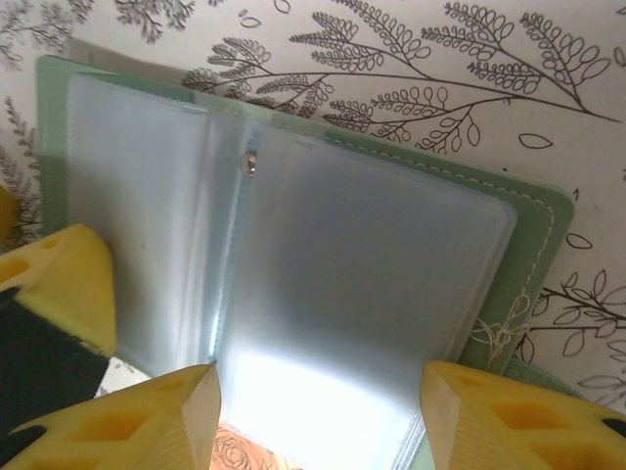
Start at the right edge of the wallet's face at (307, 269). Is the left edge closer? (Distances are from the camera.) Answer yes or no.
no
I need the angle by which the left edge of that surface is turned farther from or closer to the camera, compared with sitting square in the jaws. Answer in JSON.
{"direction": "farther", "degrees": 22}
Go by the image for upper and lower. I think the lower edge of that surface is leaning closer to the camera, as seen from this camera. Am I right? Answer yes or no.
no
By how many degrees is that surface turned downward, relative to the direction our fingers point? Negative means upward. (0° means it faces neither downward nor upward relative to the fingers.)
-11
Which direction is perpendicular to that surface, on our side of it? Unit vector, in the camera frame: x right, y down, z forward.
x=-0.38, y=0.22, z=-0.90
